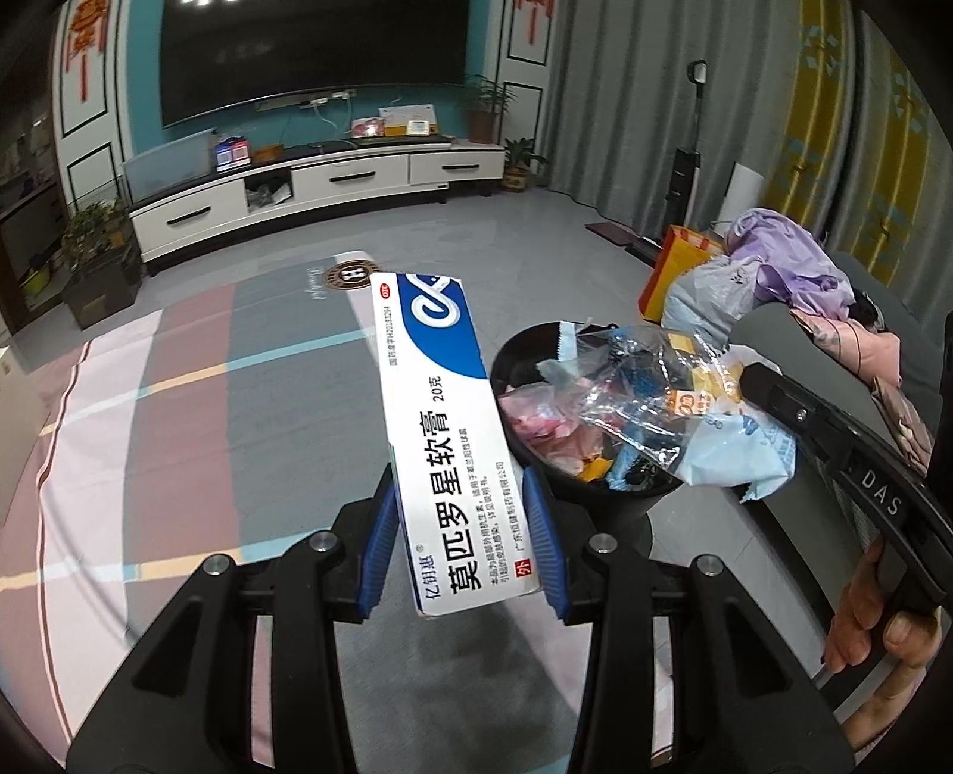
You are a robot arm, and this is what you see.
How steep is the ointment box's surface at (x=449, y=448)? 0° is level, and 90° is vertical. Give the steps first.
Normal (right, down, forward): x=0.32, y=-0.52, z=-0.79
Up: x=0.10, y=-0.68, z=-0.73
Result: 17°

